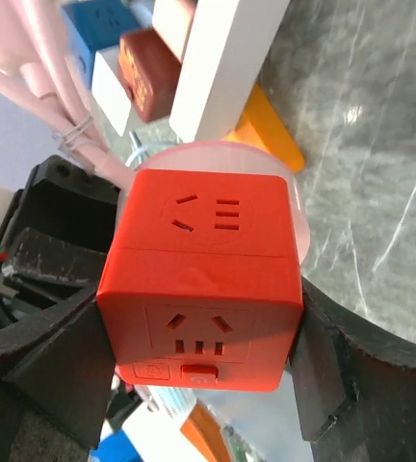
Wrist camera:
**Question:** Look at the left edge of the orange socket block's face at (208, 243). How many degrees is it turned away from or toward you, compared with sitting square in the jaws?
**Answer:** 2° toward me

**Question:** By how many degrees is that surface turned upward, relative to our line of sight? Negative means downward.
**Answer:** 42

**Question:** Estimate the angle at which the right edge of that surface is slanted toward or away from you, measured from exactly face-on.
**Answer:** 0°

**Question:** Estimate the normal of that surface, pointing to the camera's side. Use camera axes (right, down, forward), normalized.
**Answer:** [0.00, -0.69, -0.72]

